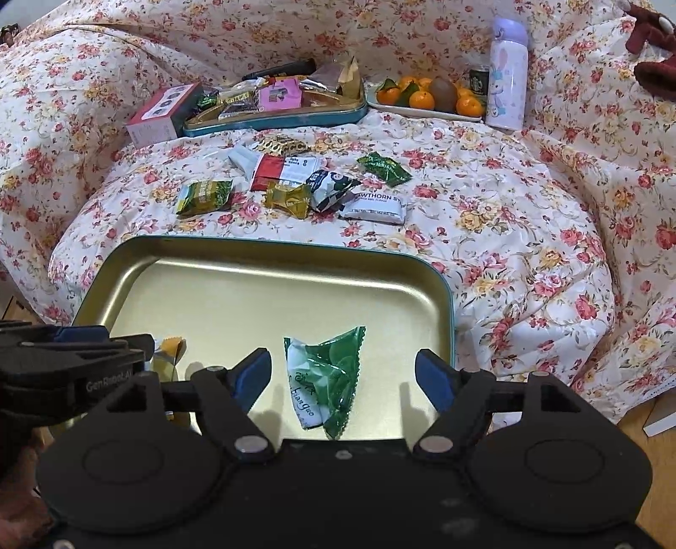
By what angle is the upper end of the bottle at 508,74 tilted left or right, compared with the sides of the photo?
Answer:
4 degrees right
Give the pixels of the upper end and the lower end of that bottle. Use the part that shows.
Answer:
510,19 and 503,129
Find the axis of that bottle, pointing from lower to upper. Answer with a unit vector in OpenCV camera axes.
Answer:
x=0.02, y=-0.86, z=-0.51
